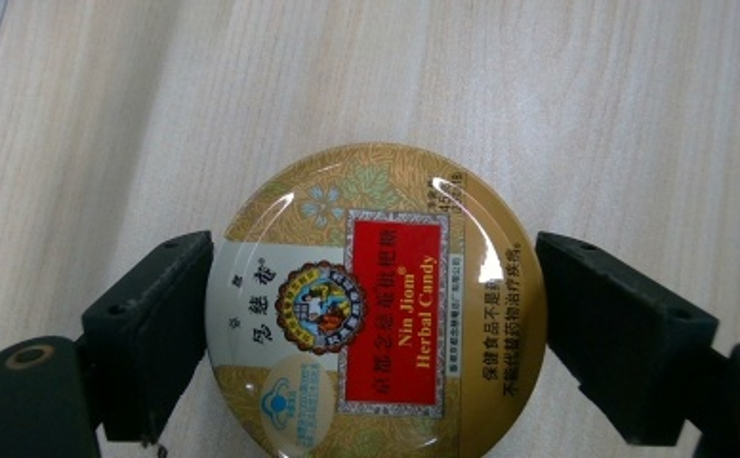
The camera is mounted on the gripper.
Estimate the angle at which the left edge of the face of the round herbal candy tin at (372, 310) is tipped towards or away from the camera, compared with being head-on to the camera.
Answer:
towards by 5°
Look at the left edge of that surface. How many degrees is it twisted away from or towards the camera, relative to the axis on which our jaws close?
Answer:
0°
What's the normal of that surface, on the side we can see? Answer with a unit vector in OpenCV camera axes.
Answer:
x=0.09, y=-0.09, z=-0.99
